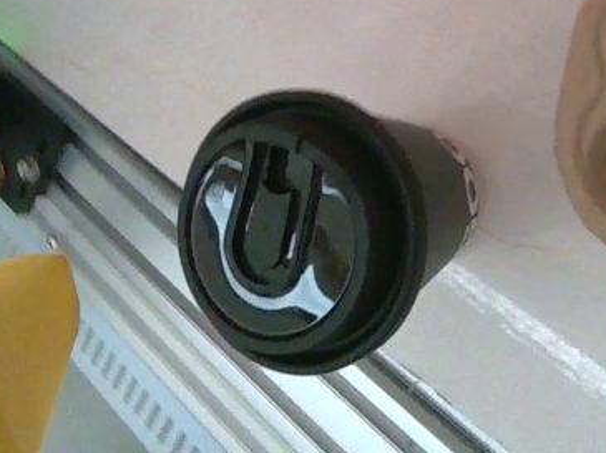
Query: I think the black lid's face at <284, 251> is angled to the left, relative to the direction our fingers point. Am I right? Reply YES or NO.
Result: YES
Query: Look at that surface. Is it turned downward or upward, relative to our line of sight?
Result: Down
